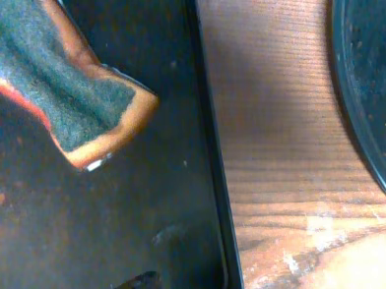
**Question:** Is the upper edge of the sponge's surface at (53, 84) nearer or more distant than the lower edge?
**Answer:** more distant

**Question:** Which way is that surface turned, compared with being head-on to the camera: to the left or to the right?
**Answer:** left

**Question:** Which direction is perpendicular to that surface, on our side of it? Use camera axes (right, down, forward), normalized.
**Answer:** [-0.07, -0.21, -0.97]

